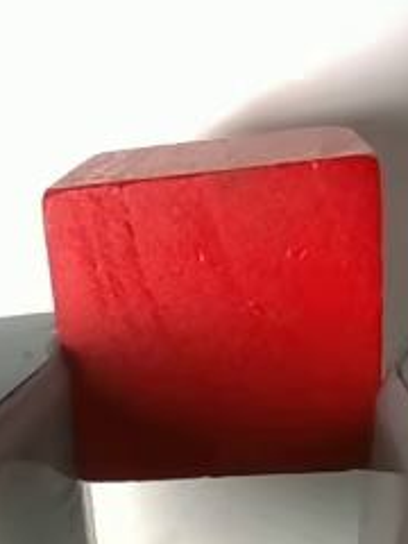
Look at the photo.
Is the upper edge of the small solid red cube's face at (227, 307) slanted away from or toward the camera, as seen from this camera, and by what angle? 14 deg toward the camera.
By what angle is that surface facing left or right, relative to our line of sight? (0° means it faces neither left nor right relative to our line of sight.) 2 deg left.
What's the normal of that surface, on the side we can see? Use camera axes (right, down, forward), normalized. x=-0.06, y=0.20, z=-0.98
